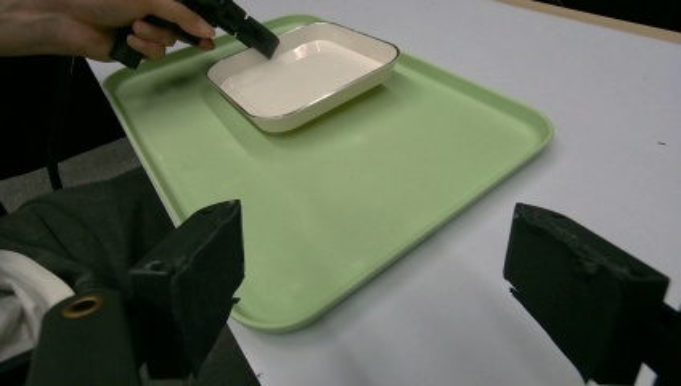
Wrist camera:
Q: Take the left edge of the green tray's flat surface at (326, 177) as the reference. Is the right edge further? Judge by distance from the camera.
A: No.
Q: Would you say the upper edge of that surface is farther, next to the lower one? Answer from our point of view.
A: Yes.
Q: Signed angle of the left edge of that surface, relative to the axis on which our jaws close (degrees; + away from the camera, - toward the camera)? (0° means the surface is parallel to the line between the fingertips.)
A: 5
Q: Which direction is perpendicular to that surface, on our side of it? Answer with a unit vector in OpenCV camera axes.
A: [-0.08, -0.69, -0.72]
